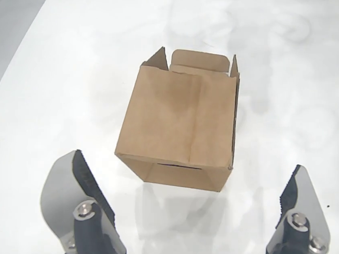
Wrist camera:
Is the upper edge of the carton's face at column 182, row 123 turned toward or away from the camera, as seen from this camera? away from the camera
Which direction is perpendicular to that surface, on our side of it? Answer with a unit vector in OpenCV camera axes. [-0.09, -0.50, -0.86]
